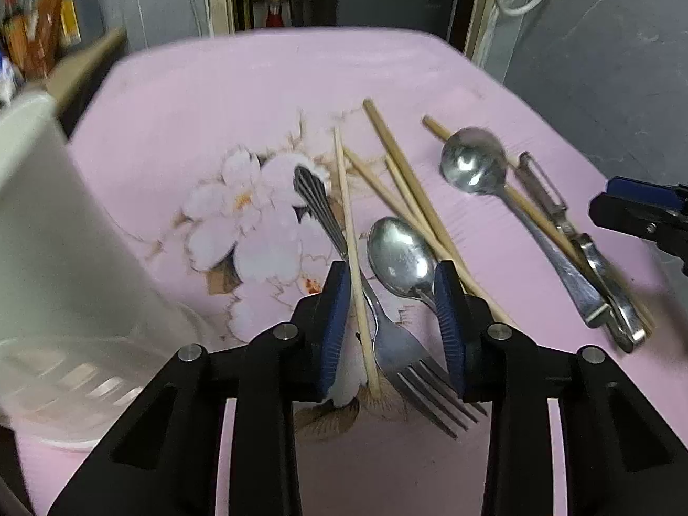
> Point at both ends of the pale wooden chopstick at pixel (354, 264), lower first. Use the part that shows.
(376, 399) and (337, 126)
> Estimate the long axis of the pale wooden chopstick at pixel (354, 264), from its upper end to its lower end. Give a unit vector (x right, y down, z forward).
(0.10, 0.85, -0.52)
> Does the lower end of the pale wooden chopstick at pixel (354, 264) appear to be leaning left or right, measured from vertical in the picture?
right
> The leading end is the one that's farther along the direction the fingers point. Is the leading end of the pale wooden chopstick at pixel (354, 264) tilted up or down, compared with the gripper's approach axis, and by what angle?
up by 32°
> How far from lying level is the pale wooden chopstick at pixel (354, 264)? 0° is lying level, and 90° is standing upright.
2°
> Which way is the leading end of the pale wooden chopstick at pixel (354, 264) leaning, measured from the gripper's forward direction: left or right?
left
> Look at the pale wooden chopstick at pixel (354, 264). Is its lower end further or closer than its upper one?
closer
